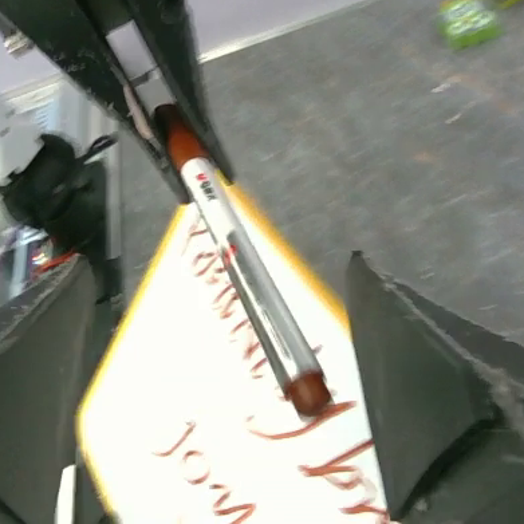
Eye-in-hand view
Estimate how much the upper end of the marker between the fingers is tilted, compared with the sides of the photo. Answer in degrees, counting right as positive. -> -28
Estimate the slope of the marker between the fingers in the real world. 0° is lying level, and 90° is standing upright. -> 3 deg
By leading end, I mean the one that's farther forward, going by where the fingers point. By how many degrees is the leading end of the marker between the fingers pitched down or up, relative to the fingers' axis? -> 8 deg down
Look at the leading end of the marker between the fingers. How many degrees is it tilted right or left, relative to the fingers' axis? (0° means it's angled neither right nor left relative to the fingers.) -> 21 deg left
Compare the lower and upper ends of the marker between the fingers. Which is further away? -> the upper end
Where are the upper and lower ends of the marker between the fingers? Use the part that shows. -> column 161, row 105 and column 324, row 411
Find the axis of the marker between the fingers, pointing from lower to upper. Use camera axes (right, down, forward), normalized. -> [-0.39, -0.70, 0.60]
